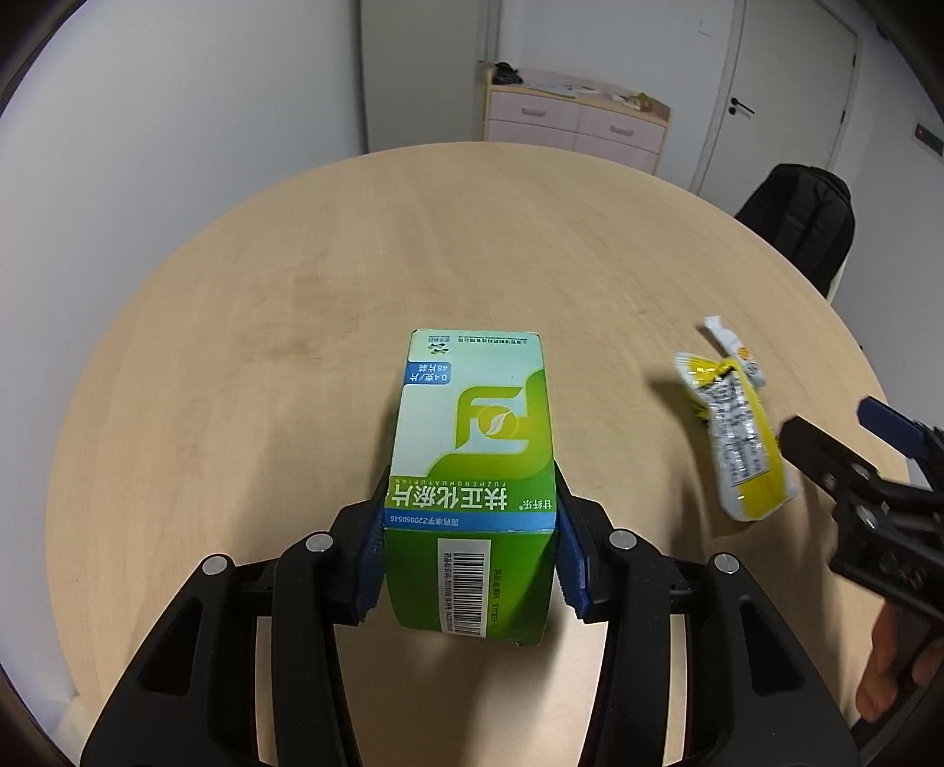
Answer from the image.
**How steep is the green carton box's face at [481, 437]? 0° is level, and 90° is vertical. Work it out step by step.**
Normal (right, down, forward): (0.01, -0.59, -0.81)
Up: (0.04, -0.59, -0.81)
Result: 2°.

